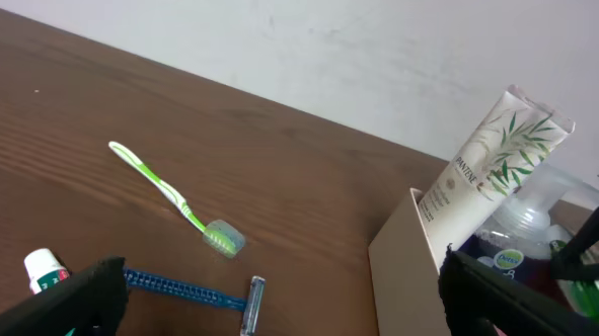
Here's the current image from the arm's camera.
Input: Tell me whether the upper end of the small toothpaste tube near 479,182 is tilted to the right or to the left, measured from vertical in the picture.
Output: To the right.
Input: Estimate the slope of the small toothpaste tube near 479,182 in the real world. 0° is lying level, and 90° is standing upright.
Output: 83°.
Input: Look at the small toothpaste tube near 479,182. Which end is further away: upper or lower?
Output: The lower end.
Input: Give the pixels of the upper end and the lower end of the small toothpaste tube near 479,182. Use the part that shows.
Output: 545,99 and 422,255
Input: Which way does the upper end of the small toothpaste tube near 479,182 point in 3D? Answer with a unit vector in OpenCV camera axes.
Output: [0.41, -0.81, -0.42]
